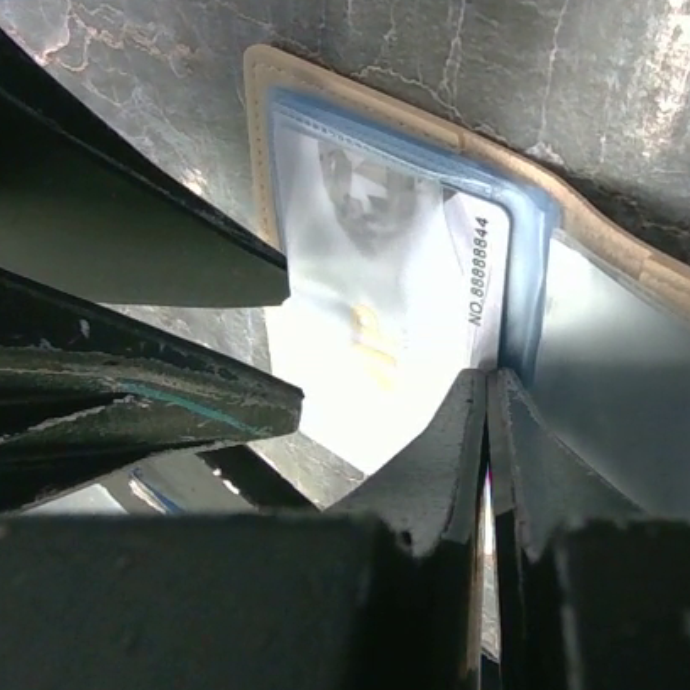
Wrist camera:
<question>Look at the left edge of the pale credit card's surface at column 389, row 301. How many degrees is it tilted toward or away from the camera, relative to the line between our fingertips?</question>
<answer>away from the camera by 34°</answer>
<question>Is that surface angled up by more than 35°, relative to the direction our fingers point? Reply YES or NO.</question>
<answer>NO</answer>
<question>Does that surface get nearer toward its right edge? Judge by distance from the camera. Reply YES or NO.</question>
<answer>YES</answer>
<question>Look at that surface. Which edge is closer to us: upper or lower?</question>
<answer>the upper edge</answer>
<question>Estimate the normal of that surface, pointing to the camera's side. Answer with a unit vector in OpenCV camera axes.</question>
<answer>x=-0.69, y=0.47, z=-0.55</answer>
